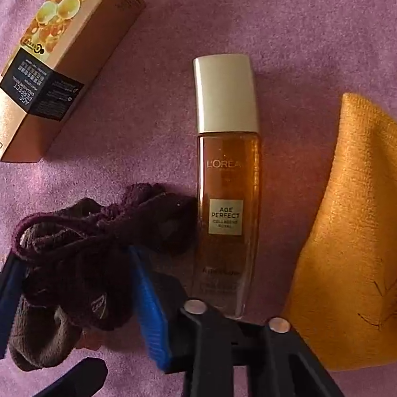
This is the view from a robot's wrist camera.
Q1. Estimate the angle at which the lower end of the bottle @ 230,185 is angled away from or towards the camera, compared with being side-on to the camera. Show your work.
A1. Ends: lower 218,316; upper 222,54
Axis, upper to lower (right, down, forward): [-0.02, 1.00, 0.10]
Result: Away from the camera by 4 deg

